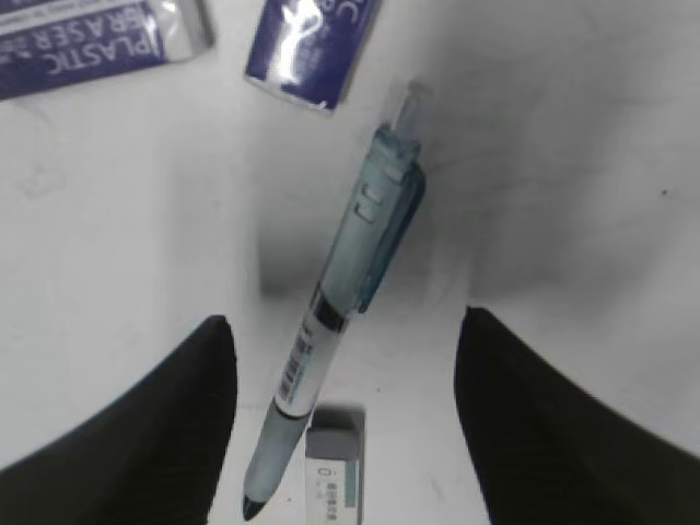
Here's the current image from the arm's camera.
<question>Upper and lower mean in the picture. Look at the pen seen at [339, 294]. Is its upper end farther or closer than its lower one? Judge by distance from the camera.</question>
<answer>closer</answer>
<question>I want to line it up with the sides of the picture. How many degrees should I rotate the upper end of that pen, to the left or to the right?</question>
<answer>turn it left by 23°</answer>
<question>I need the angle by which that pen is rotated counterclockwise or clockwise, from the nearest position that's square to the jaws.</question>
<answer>CW by 20°</answer>
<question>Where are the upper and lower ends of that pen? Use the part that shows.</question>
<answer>[426, 91] and [243, 518]</answer>
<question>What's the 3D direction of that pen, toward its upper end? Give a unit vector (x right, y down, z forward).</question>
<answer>x=0.34, y=-0.81, z=-0.48</answer>
